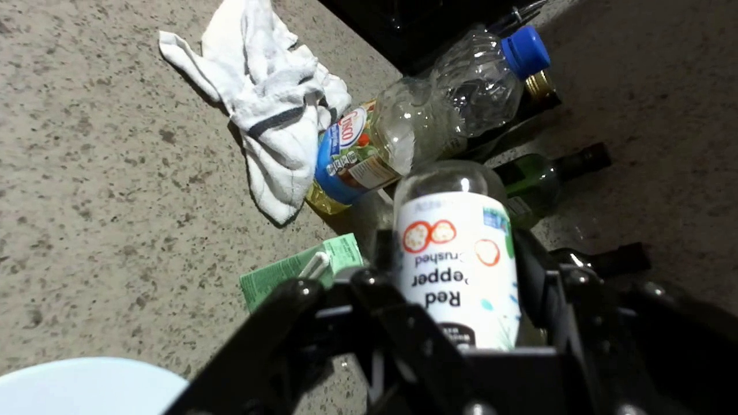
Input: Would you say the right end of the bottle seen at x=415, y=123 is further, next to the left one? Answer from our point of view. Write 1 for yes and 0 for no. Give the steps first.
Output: Ends: right x=542, y=43; left x=302, y=194
Axis, left to right (right, down, forward): (0.79, -0.45, -0.42)
Result: 0
